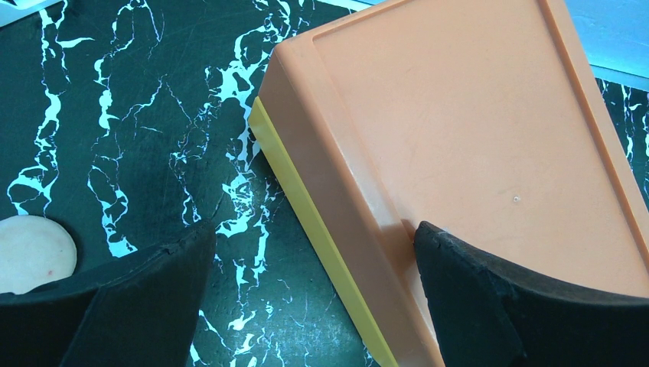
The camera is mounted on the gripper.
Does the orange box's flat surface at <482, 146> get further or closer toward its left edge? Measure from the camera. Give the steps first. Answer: Normal (right, down, forward): (0.30, -0.07, -0.95)
Result: closer
